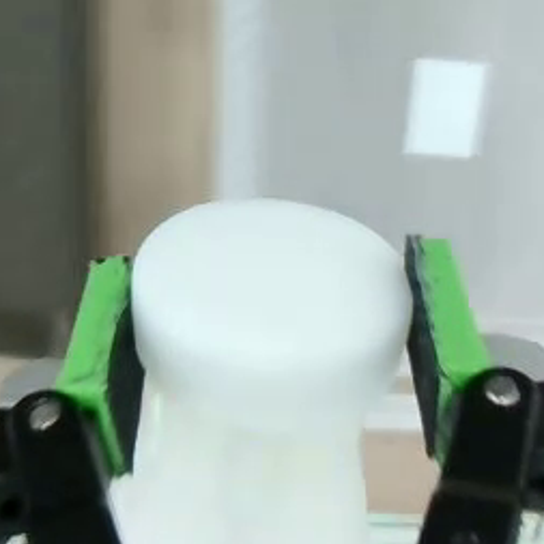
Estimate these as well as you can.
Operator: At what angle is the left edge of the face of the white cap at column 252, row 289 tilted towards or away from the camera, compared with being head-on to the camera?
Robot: 0 degrees
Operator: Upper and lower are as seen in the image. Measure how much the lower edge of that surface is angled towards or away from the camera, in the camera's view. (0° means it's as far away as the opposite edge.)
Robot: Towards the camera by 43 degrees
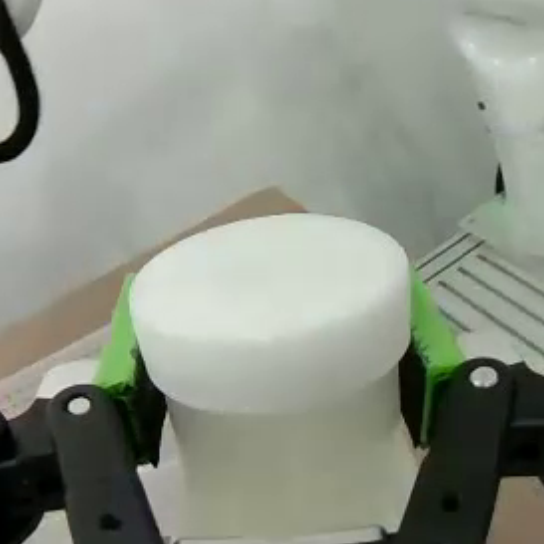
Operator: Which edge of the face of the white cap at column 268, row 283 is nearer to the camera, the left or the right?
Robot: The right edge
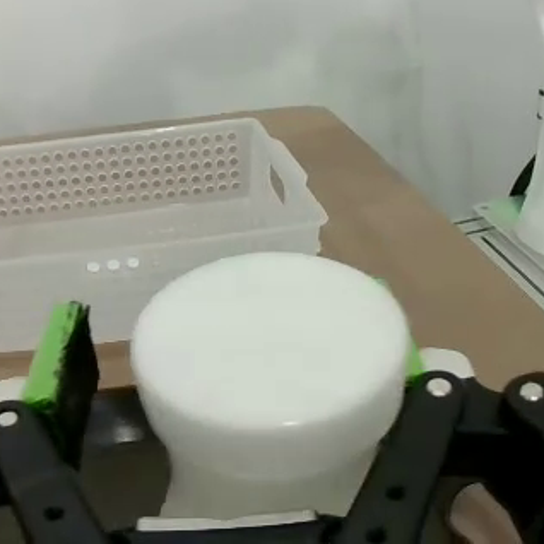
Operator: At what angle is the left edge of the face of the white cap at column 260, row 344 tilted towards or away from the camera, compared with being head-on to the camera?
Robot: Away from the camera by 6 degrees
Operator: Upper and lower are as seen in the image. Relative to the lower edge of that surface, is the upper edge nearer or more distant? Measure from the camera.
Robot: More distant
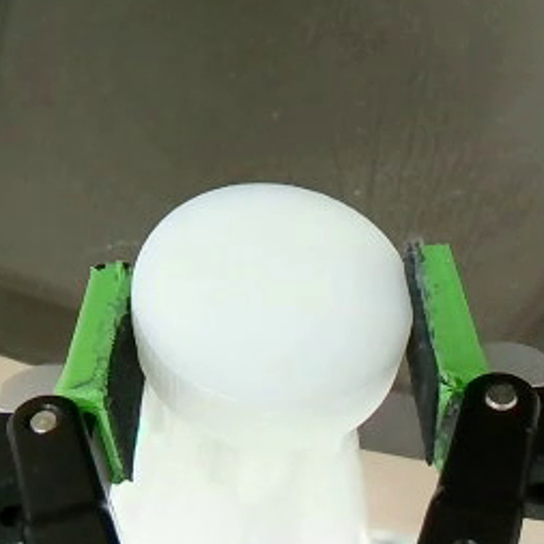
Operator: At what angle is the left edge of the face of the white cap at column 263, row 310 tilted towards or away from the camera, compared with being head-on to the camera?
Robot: Towards the camera by 4 degrees
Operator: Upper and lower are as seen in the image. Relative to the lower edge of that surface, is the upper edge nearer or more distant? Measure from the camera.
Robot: More distant
